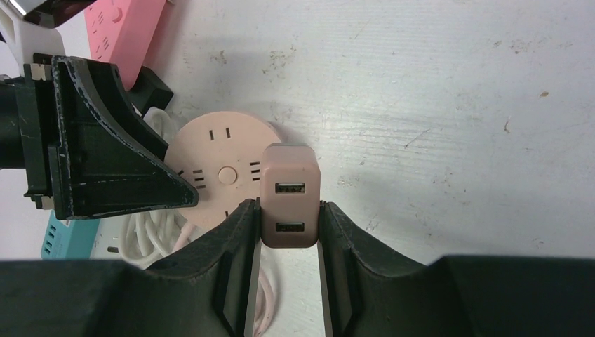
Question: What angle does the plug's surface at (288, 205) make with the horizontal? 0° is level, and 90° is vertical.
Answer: 33°

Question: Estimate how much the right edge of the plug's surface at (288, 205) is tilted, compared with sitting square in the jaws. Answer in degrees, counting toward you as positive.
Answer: -3

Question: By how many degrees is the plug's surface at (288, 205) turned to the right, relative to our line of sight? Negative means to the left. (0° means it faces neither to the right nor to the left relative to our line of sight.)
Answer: 2

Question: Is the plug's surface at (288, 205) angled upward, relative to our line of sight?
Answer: No

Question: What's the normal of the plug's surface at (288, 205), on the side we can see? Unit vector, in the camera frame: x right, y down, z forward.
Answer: [0.06, 0.30, -0.95]

